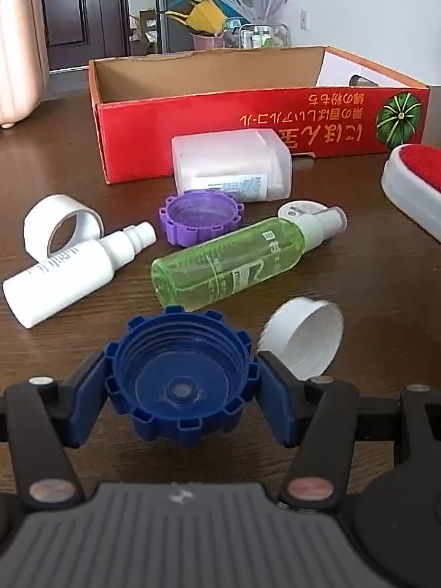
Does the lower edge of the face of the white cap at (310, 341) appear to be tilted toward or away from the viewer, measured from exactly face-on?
Away
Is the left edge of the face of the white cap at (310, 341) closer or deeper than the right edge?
Closer
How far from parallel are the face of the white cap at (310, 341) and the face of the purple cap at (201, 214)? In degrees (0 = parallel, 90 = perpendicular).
72°
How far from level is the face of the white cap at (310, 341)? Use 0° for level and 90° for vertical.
79°
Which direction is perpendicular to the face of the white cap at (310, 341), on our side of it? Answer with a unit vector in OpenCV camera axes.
[0.58, 0.38, -0.72]
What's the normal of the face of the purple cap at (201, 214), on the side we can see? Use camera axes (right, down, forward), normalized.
[0.01, -0.66, -0.75]
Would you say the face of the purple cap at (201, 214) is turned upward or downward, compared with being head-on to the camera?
Up
